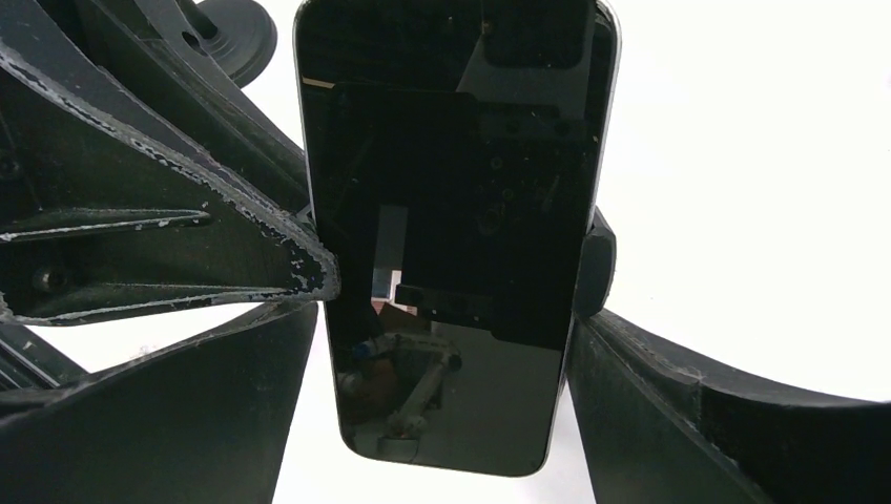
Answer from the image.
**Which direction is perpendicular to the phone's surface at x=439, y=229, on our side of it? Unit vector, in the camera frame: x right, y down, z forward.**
[-0.05, 0.37, -0.93]

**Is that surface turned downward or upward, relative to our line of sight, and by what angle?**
19 degrees down

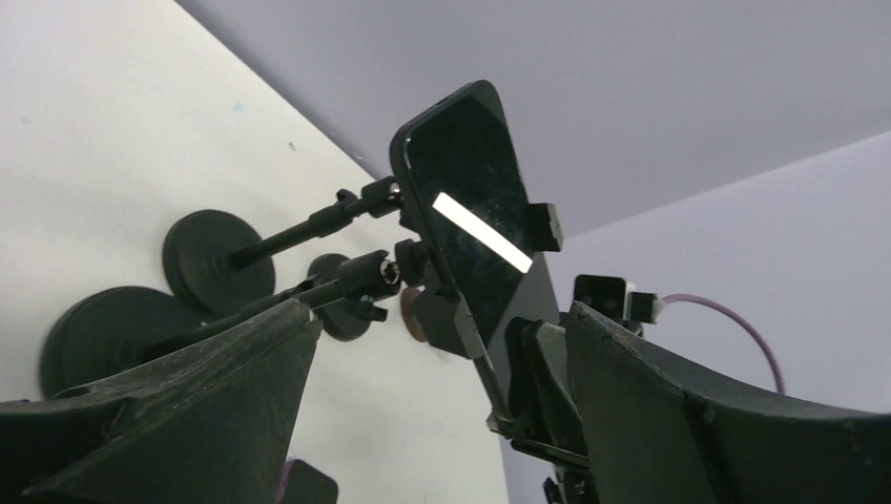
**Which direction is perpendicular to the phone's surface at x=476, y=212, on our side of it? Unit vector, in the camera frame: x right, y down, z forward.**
[0.70, 0.02, -0.72]

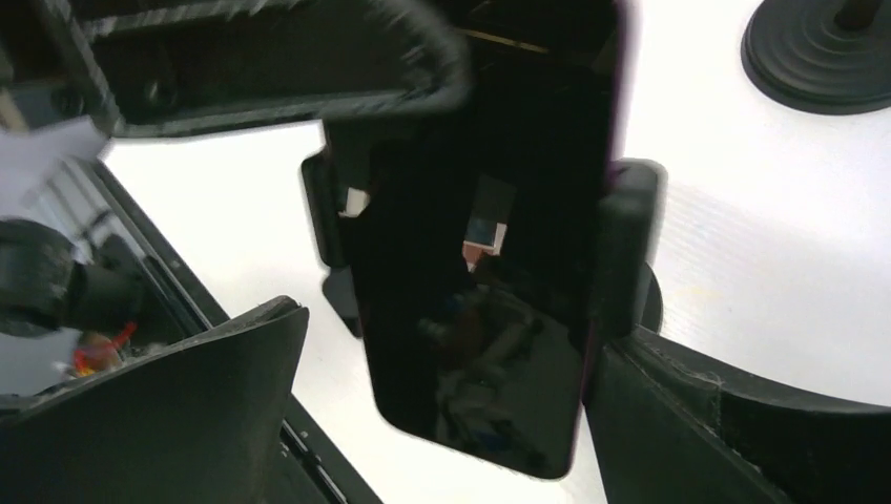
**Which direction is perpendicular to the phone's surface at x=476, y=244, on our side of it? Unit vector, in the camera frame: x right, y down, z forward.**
[-0.38, 0.47, -0.80]

